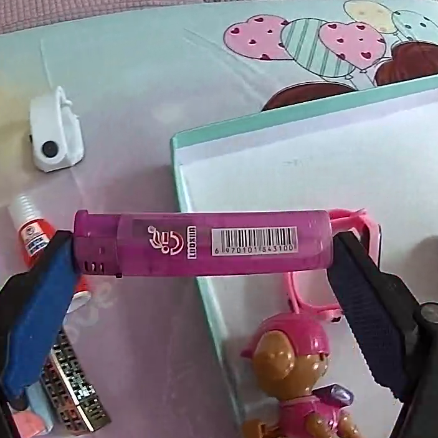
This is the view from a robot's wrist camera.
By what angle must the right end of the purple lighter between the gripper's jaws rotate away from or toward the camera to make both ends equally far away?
turn it 3° toward the camera
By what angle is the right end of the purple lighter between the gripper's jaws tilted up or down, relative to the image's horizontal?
1° up
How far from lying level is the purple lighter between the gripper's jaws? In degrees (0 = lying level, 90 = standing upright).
1°
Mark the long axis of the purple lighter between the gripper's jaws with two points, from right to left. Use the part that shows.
<332, 238> and <73, 244>
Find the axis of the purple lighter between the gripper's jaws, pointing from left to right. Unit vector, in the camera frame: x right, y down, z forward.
(1.00, -0.02, 0.09)
